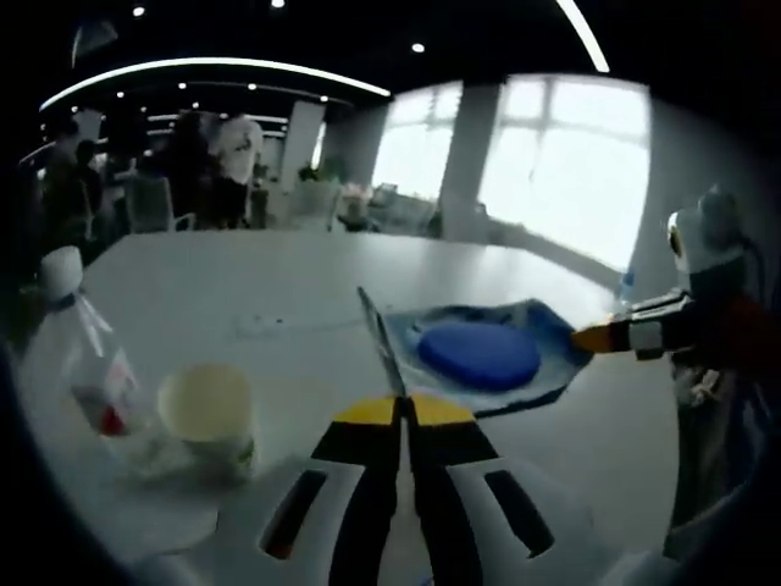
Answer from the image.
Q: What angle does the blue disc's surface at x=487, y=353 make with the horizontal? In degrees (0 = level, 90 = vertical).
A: 1°
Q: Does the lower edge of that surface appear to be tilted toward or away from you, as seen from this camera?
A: toward
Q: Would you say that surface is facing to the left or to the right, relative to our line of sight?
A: right
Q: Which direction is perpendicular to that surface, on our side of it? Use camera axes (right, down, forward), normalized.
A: (0.19, -0.89, -0.41)
